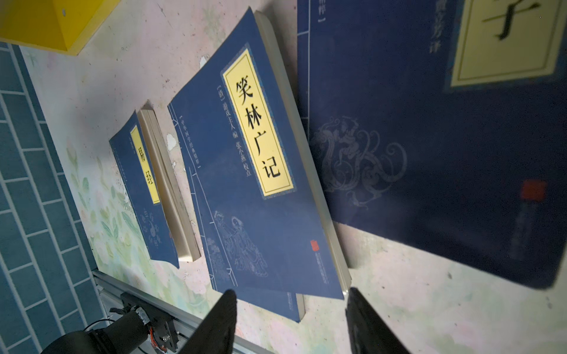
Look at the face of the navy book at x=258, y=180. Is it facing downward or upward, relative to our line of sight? Down.
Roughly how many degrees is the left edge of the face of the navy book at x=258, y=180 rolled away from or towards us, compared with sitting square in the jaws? Away by 35°.
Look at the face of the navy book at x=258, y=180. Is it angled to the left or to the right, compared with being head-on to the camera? Left.
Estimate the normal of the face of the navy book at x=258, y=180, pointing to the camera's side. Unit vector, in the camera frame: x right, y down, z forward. x=-0.58, y=0.25, z=-0.77
